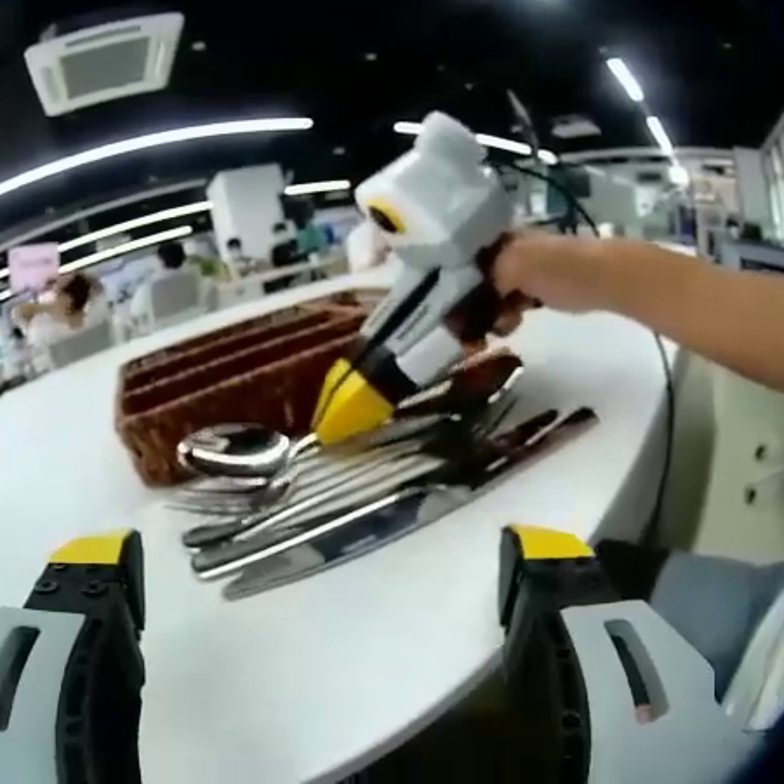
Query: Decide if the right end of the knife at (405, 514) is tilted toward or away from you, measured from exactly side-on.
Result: Away
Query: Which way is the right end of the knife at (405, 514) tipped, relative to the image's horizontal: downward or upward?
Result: Up
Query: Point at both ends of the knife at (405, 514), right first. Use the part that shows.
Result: (593, 411) and (201, 581)
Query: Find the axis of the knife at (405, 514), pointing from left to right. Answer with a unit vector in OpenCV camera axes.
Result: [0.88, -0.30, 0.36]
